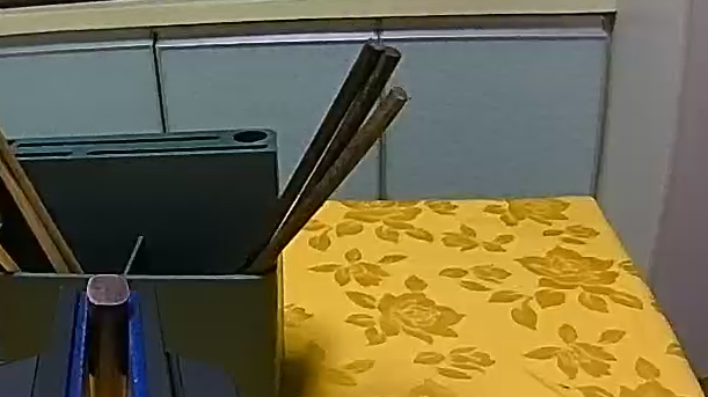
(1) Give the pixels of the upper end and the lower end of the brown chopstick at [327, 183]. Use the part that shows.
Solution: [402, 89] and [250, 274]
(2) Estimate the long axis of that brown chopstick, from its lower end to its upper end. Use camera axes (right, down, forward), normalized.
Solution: x=0.54, y=-0.61, z=-0.58
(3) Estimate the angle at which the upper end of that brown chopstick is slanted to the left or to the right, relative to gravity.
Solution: 33° to the right.
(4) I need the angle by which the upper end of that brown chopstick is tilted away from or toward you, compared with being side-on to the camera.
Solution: 37° toward me.
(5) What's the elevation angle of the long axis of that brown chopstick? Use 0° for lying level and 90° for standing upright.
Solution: 53°.
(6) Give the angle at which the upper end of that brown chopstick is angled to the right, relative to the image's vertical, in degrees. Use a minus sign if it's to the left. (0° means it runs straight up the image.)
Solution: 39
